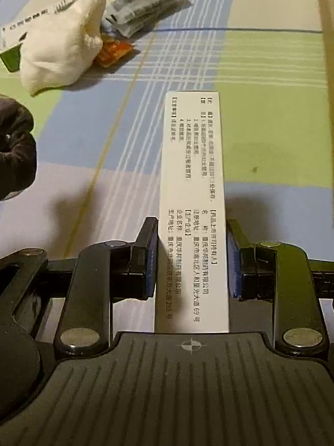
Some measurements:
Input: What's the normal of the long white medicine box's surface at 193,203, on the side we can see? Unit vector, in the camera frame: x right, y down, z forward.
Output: [-0.06, -0.39, -0.92]
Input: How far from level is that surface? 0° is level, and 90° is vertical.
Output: 8°
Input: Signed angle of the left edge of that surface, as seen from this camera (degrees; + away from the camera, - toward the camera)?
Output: 0
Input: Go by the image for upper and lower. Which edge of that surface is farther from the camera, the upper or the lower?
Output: upper
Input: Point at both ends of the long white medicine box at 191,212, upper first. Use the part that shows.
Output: 189,91 and 193,333
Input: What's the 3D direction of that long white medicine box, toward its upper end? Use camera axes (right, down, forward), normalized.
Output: [0.02, -0.92, 0.39]
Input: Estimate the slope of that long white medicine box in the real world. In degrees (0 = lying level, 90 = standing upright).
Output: 1°
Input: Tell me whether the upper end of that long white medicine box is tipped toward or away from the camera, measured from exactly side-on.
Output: away
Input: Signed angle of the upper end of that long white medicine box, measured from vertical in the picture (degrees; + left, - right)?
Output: 1
